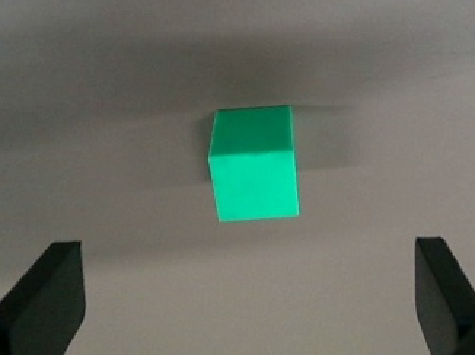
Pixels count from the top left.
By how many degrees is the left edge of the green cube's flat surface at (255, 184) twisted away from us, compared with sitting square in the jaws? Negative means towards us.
4
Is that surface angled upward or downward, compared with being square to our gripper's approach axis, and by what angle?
Downward by 17 degrees
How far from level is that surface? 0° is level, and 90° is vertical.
5 degrees
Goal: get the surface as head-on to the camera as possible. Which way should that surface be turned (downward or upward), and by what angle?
Turn it upward by 38 degrees
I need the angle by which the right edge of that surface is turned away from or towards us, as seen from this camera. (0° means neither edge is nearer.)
Towards us by 7 degrees
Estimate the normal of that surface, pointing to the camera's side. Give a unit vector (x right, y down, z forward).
[-0.13, 0.60, -0.79]
